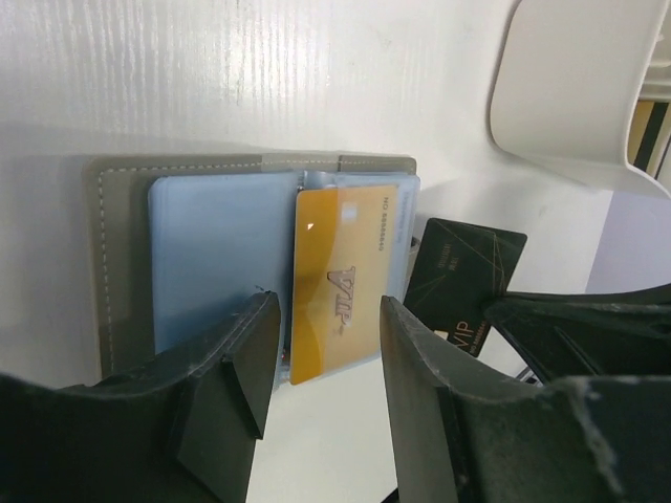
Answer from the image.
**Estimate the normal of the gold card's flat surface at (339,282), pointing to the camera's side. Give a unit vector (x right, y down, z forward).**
x=0.64, y=0.30, z=-0.71

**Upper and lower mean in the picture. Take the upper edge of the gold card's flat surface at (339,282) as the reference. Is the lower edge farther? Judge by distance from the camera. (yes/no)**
yes

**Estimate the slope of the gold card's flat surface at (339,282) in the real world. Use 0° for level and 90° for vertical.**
4 degrees

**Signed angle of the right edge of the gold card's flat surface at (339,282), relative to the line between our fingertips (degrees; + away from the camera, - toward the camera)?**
41

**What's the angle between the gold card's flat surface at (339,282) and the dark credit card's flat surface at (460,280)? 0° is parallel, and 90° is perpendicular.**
47 degrees

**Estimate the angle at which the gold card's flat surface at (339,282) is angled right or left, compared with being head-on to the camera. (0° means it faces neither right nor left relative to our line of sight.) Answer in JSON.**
{"direction": "right", "degrees": 44}

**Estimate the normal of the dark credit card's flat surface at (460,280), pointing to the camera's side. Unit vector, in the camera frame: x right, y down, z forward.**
x=-0.13, y=0.36, z=-0.92

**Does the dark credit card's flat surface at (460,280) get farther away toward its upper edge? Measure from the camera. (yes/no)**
no

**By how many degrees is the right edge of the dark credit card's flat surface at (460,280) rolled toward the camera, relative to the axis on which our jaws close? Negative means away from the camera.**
6

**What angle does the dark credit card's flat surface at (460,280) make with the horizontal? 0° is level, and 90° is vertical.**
51 degrees

